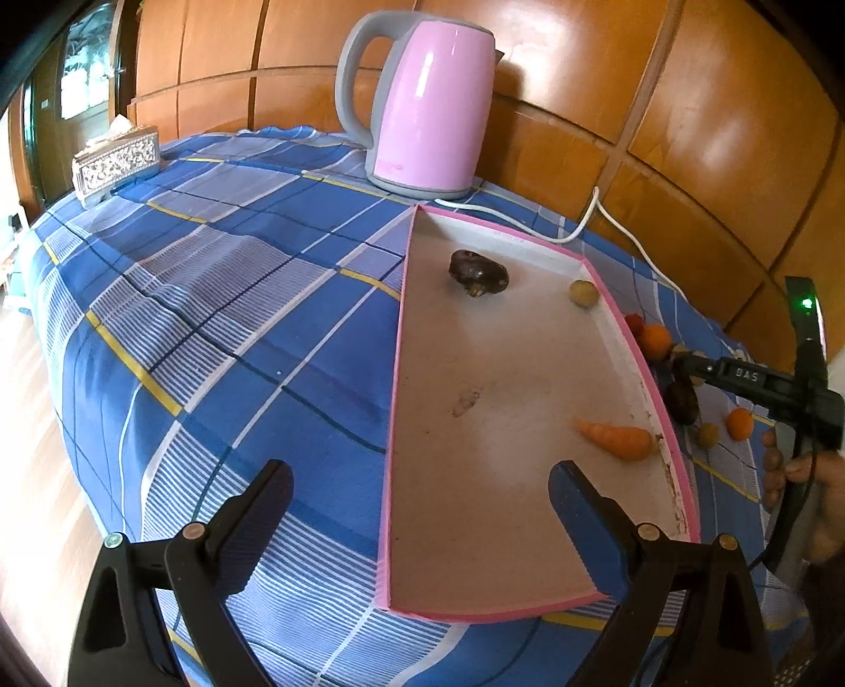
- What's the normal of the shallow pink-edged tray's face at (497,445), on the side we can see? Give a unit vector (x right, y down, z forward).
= [0.23, -0.66, -0.71]
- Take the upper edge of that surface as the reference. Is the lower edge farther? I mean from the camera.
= no
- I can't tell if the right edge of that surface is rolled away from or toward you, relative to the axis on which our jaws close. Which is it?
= away
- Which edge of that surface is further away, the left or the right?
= right
